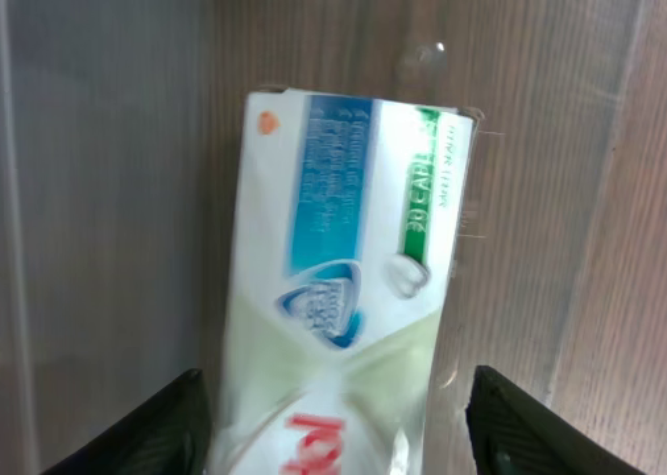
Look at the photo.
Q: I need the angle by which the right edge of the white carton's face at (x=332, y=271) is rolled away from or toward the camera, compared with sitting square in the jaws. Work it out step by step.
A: Normal (right, down, forward): (-0.05, 0.19, -0.98)
Line between the fingertips: (1.00, 0.01, -0.02)
Result: 2° toward.
